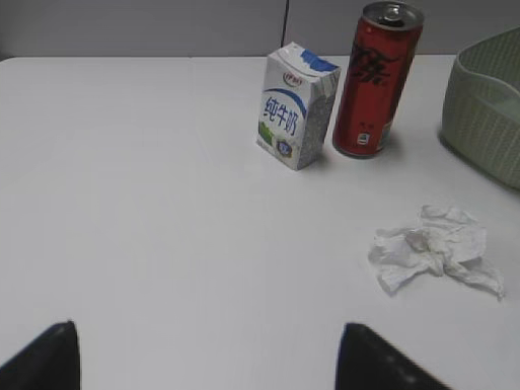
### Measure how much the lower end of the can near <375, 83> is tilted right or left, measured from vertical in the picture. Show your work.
Ends: lower <355, 156>; upper <396, 2>
Result: 15° left

